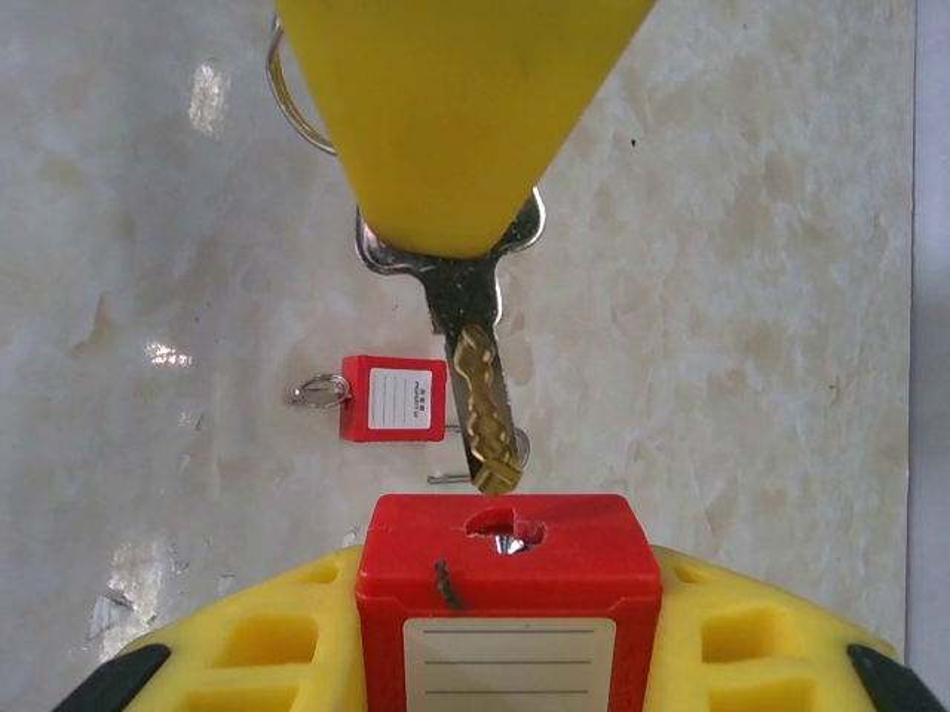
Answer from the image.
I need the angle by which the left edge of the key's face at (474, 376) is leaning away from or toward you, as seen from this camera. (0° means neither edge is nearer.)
Toward by 1 degree.
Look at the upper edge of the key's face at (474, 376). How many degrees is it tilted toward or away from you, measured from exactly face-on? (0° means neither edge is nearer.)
Toward by 8 degrees.
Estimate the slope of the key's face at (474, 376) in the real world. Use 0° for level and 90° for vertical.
29 degrees.
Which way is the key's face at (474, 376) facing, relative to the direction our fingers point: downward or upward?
Up.
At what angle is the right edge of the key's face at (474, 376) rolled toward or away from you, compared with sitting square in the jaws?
Away by 1 degree.
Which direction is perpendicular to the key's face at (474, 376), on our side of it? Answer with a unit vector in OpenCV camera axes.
[0.02, 0.10, -1.00]
